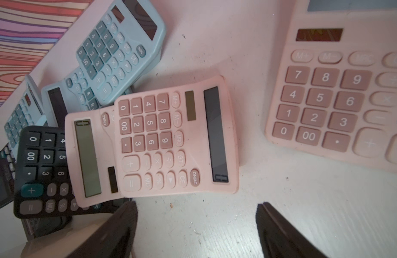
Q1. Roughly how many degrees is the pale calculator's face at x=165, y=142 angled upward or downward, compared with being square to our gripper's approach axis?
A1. 30 degrees up.

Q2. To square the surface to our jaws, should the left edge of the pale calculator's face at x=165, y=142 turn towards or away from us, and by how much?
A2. Turn it 9 degrees towards us.

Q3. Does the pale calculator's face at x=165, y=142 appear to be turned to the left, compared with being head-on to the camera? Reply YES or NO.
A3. YES

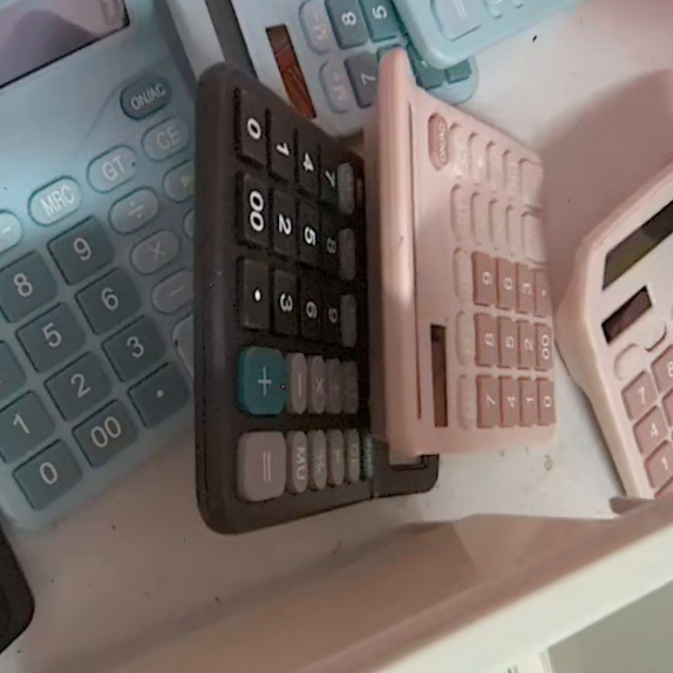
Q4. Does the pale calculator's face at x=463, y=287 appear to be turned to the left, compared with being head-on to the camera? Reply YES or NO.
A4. NO

